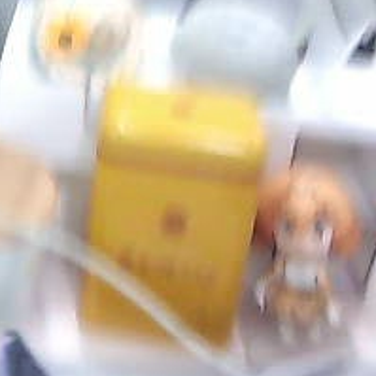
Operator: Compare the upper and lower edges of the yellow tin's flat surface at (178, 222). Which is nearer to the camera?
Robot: the upper edge
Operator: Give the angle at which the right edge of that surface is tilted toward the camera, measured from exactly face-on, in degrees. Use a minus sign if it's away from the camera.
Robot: -1
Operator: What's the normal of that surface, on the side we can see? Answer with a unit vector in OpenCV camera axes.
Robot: x=0.03, y=0.49, z=-0.87
